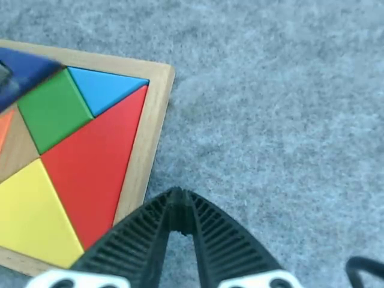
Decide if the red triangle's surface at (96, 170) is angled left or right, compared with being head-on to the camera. left
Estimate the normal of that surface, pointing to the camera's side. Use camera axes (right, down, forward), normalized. [-0.15, -0.14, -0.98]
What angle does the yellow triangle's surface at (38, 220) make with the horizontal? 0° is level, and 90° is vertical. 1 degree
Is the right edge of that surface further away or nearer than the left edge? nearer
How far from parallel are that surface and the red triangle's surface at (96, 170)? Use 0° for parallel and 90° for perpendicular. 3 degrees
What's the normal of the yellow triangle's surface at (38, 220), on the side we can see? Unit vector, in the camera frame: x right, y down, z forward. [-0.19, -0.13, -0.97]
